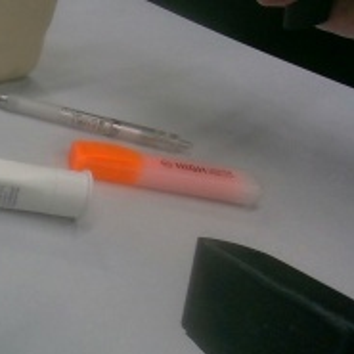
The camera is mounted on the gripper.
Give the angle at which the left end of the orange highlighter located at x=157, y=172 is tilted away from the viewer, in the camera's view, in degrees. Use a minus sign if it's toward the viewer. -26
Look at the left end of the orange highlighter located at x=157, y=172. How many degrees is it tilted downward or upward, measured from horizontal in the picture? up by 11 deg
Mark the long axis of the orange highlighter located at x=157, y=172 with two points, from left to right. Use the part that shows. x=69, y=154 and x=260, y=193
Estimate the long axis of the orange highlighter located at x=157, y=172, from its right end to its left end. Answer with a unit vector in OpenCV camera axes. [-0.86, -0.22, -0.46]
